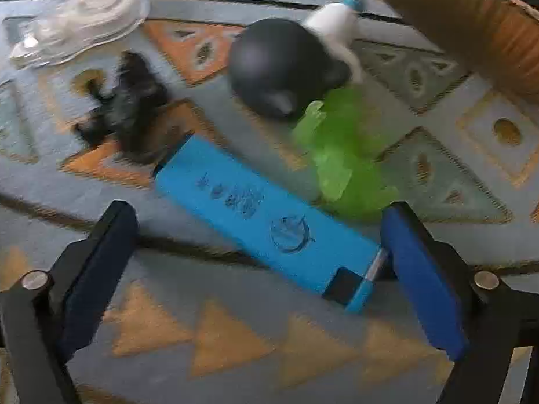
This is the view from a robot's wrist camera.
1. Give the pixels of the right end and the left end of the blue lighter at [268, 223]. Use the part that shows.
[375, 285] and [165, 154]
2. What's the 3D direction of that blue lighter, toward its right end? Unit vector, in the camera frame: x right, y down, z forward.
[0.84, 0.52, -0.15]
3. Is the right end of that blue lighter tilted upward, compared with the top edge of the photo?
No.
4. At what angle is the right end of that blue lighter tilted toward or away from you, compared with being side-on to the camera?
Toward by 8°.
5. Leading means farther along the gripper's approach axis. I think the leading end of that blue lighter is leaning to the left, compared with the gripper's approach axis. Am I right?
Yes.
